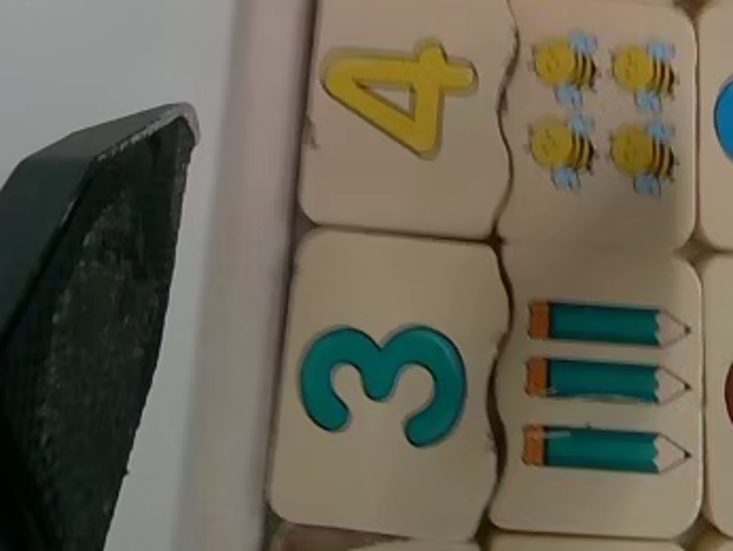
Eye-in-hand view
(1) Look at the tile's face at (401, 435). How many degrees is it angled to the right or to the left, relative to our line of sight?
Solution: 0 deg
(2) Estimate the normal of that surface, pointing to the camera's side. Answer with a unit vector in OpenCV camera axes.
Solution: (-0.04, 0.01, -1.00)
